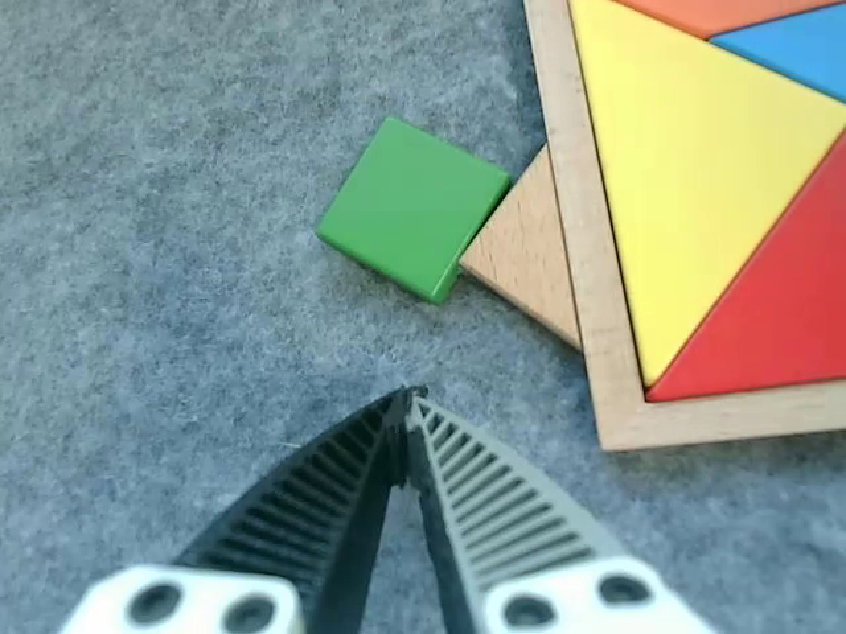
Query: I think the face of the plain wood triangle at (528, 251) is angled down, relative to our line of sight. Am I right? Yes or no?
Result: no
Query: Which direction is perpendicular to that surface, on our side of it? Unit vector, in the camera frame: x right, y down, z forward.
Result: [-0.21, -0.16, -0.96]
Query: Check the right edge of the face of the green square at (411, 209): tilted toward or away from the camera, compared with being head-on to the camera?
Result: toward the camera
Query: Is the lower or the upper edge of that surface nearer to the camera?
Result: the lower edge
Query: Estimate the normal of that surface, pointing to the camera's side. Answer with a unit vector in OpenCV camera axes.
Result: [-0.23, -0.16, -0.96]
